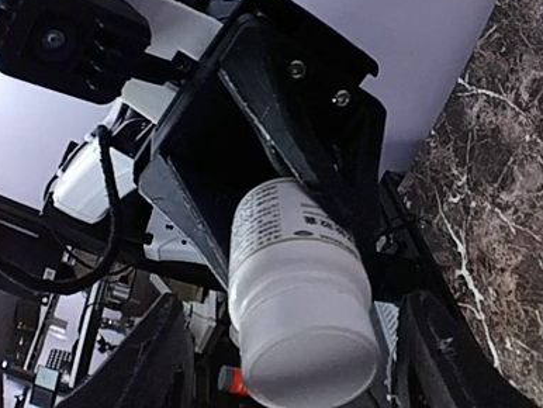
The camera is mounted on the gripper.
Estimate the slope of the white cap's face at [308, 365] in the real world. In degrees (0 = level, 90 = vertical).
84 deg.
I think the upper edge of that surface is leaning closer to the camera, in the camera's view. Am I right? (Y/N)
Y
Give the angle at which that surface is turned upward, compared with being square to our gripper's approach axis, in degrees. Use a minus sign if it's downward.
15
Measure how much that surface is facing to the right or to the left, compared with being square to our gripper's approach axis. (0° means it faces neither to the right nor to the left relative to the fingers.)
4 deg right.
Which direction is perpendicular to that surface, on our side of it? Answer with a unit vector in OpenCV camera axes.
(0.02, 0.45, -0.89)
